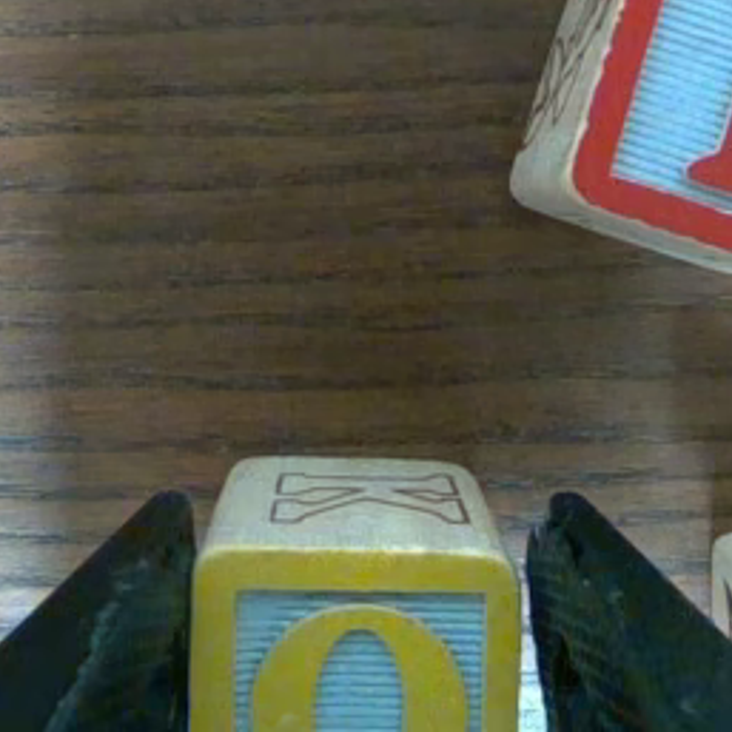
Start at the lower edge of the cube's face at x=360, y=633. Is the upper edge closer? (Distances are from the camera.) yes
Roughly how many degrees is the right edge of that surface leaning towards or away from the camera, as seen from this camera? 1° away from the camera
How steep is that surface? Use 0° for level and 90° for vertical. 2°
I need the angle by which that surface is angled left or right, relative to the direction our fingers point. 1° right
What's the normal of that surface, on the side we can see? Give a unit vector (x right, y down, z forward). x=0.03, y=0.13, z=-0.99
